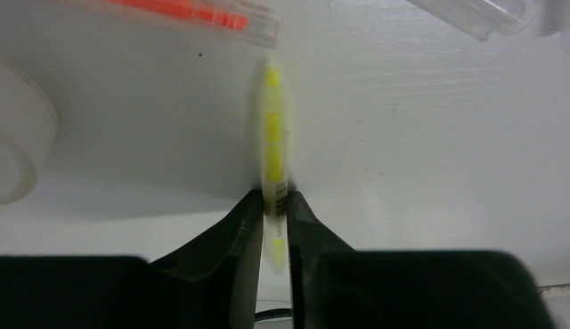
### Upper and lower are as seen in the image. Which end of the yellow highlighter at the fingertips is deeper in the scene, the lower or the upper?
the lower end

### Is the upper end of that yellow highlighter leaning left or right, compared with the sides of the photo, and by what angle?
left by 1 degree

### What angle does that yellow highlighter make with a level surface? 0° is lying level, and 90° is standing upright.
7 degrees

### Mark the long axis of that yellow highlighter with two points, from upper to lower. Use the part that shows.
272,62 and 276,272

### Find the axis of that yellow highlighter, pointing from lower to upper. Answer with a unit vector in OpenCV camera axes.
x=0.01, y=-0.68, z=-0.73

